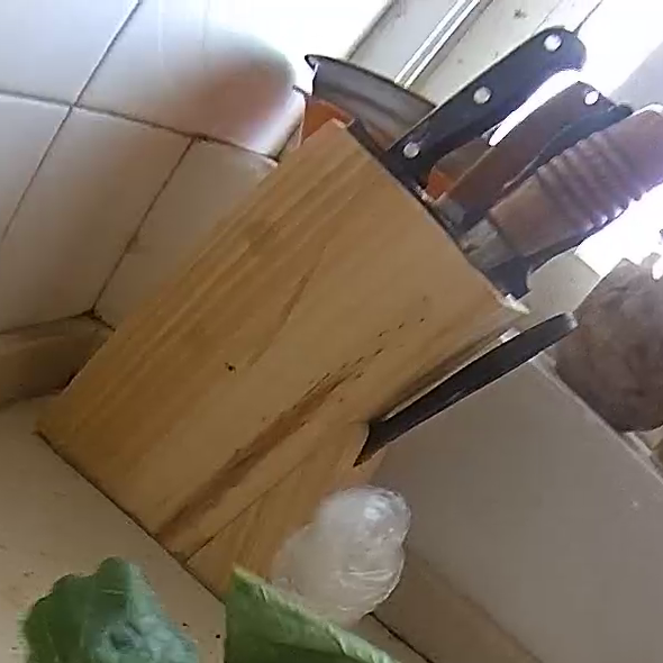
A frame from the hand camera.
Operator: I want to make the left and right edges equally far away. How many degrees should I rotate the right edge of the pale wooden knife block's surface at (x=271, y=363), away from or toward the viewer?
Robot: Turn it away from the viewer by 25 deg
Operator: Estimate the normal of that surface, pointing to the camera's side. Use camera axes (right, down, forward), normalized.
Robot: (-0.36, -0.01, -0.93)
